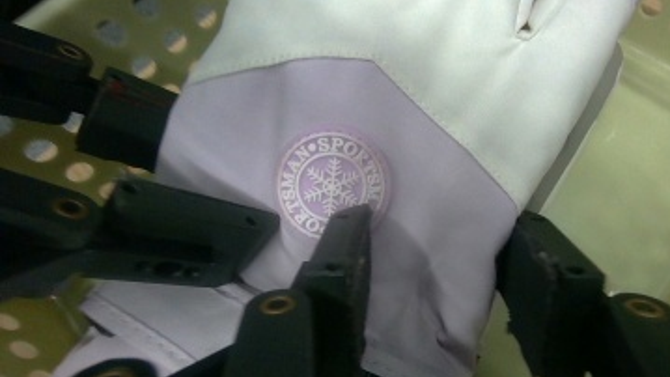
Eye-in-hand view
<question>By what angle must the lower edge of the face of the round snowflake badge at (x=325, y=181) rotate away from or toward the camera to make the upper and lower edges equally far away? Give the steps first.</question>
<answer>Normal (right, down, forward): x=-0.14, y=0.00, z=-0.99
Result: turn it 1° away from the camera</answer>
